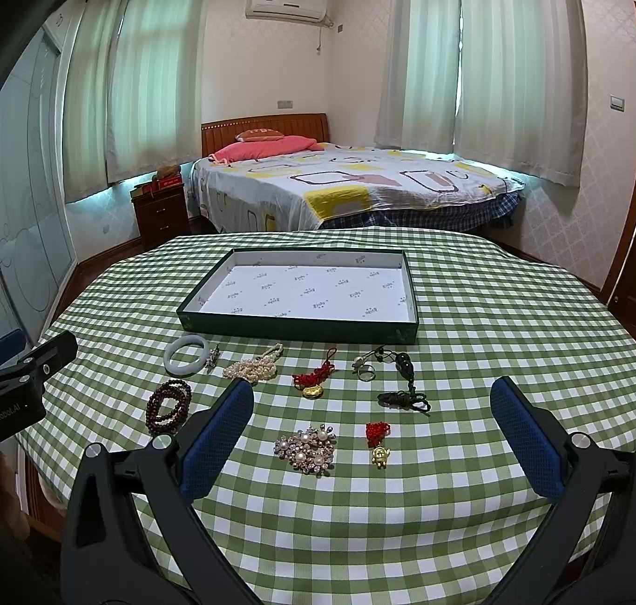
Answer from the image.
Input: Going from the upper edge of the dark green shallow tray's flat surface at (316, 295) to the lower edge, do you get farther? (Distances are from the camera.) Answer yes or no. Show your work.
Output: Normal (right, down, forward): [-0.07, -0.82, -0.57]
Result: no
